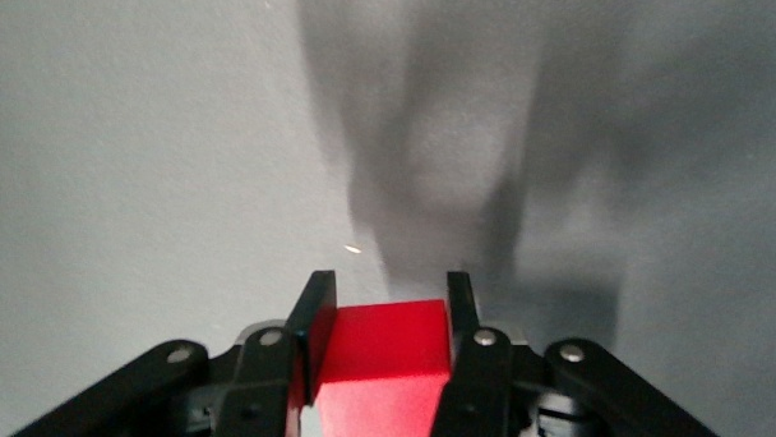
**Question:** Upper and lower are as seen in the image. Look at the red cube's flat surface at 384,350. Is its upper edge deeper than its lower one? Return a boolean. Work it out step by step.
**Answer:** Normal (right, down, forward): x=-0.07, y=-0.82, z=-0.56
Result: True

